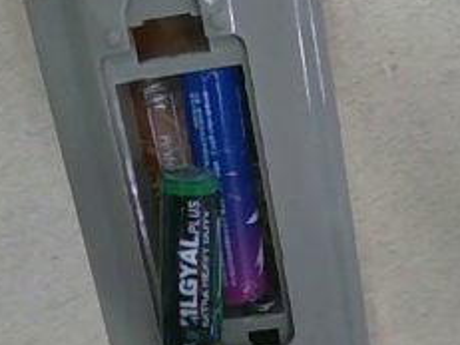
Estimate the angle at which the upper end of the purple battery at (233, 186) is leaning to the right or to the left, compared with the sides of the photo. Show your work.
Ends: upper (210, 69); lower (255, 303)
Result: 11 deg left.

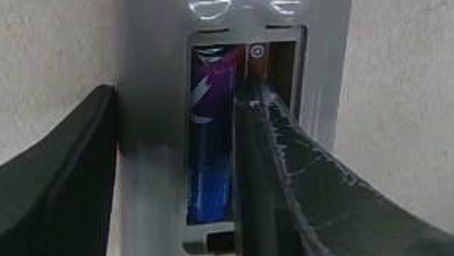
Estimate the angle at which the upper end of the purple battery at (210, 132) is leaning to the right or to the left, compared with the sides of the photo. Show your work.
Ends: upper (214, 45); lower (206, 224)
Result: 2 deg right.

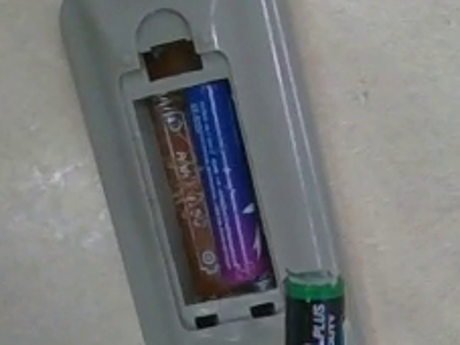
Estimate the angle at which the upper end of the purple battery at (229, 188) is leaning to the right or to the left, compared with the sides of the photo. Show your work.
Ends: upper (207, 83); lower (250, 290)
Result: 12 deg left.

